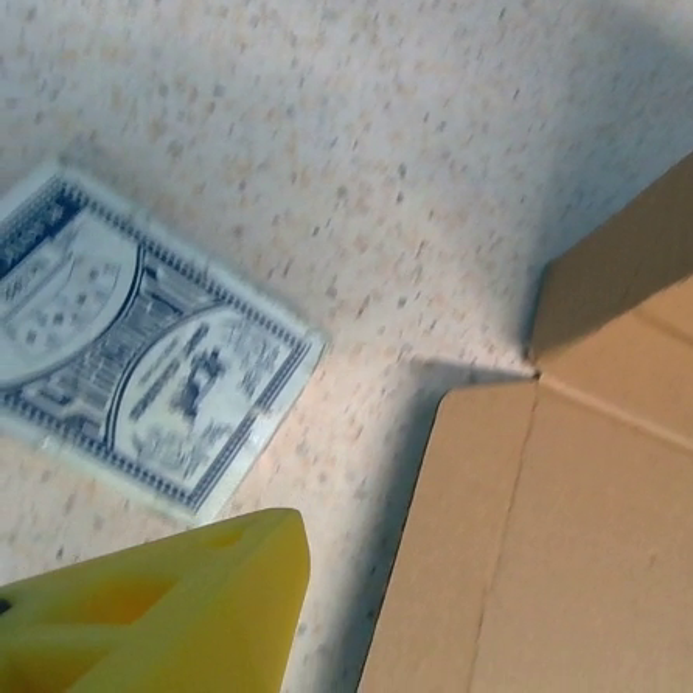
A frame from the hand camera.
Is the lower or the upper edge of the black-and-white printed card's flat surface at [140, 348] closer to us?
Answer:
The lower edge
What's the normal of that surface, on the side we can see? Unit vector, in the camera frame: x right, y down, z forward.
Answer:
[0.28, -0.18, -0.95]
